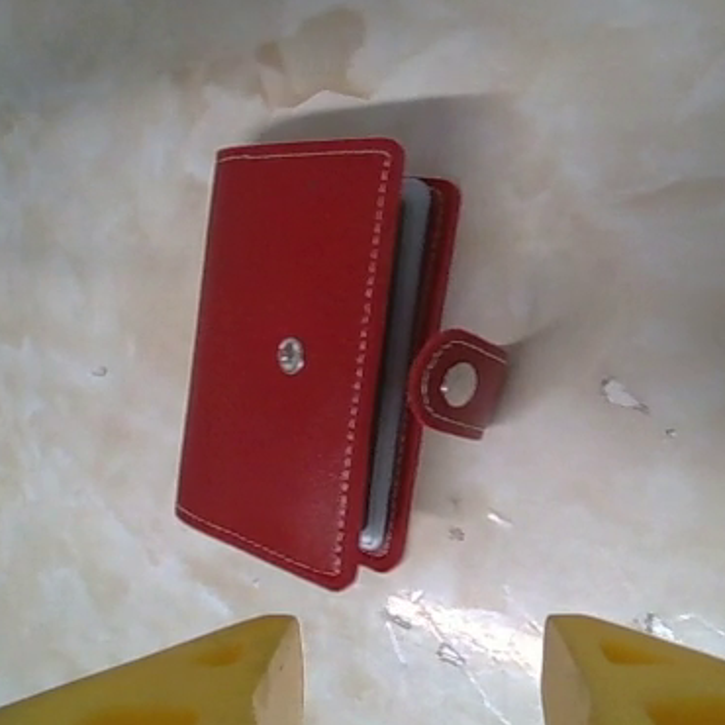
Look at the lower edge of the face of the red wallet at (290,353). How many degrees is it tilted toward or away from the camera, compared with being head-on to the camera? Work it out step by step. Normal (right, down, forward): [-0.68, 0.00, -0.74]
Result: toward by 1 degree
